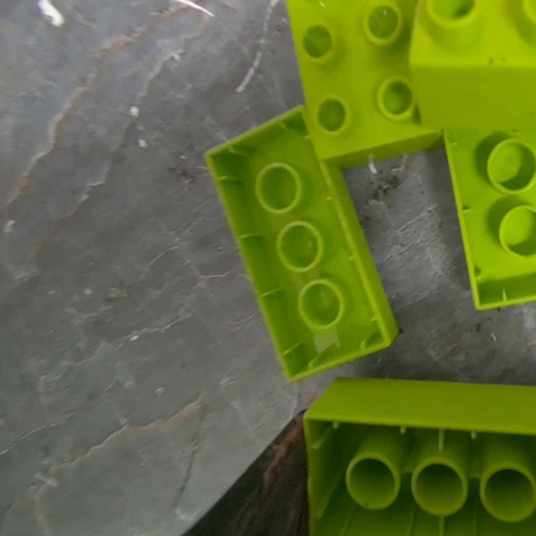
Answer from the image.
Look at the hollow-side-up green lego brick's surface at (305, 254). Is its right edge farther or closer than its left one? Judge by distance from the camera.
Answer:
Closer.
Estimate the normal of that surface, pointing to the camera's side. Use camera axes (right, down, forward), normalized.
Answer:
x=-0.53, y=0.15, z=-0.84
